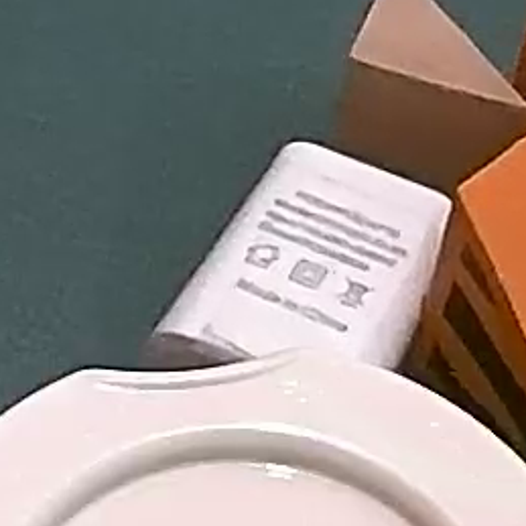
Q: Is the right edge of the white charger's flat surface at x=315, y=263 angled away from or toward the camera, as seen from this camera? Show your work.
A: Normal (right, down, forward): x=0.12, y=-0.68, z=-0.72
Result: Away from the camera.
